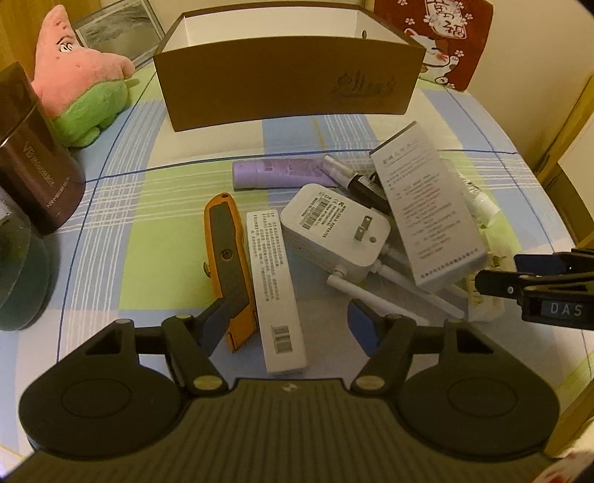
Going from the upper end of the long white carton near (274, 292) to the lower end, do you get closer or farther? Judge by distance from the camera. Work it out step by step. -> Ends: lower (287, 373); upper (263, 210)
Axis, upper to lower (right, down, forward): (0.17, 0.84, -0.51)
Result: closer
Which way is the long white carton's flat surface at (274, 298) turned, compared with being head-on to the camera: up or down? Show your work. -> Normal (right, down, forward): (0.05, -0.53, -0.85)
Result: up
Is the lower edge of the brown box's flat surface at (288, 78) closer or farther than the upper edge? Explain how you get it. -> Normal (right, down, forward): (0.19, 0.87, -0.45)
Result: farther
